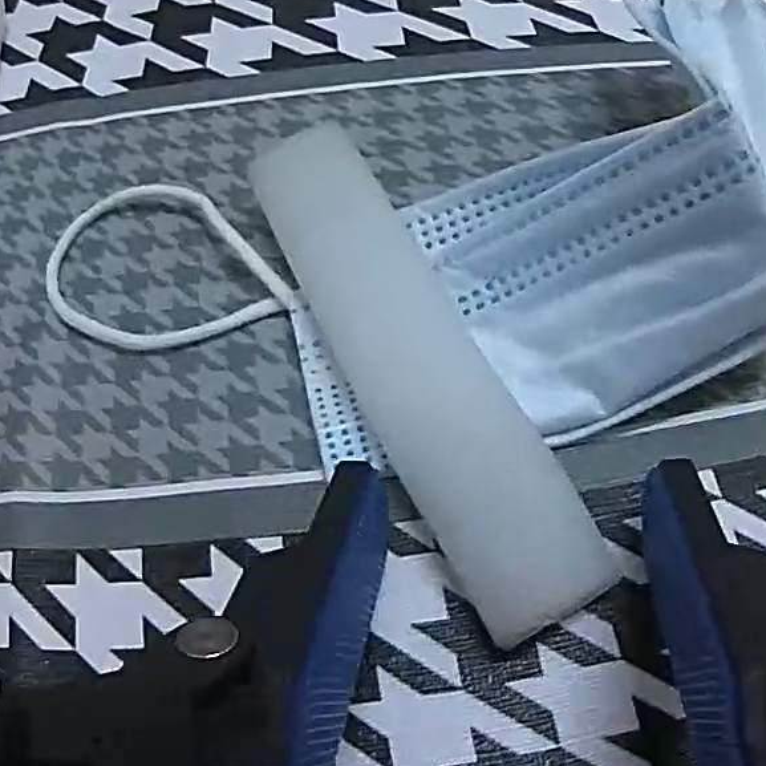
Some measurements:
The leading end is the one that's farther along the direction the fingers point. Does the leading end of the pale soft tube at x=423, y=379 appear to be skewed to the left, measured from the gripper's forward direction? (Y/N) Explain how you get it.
Ends: upper x=292, y=136; lower x=564, y=617
Axis, lower to upper (right, down, forward): [-0.41, -0.78, 0.47]
Fingers: [0.14, -0.39, 0.91]
Result: Y
